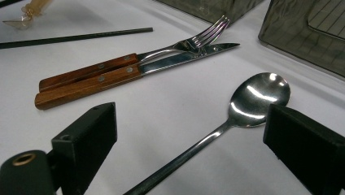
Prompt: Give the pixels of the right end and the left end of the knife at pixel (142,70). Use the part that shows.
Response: (238,42) and (34,103)

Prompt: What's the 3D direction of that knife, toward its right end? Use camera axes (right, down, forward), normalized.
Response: x=0.93, y=-0.31, z=0.17

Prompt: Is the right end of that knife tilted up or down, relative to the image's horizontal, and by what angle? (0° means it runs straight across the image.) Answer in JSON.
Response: {"direction": "up", "degrees": 17}

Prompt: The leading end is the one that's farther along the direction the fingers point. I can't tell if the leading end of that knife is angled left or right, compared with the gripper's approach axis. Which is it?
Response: right

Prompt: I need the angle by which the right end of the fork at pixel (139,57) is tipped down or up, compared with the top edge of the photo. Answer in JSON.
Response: {"direction": "up", "degrees": 16}

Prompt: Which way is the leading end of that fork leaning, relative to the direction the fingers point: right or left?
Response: right

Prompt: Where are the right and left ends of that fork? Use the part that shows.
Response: (231,32) and (37,87)

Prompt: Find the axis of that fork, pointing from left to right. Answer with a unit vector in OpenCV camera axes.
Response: x=0.93, y=-0.31, z=0.19

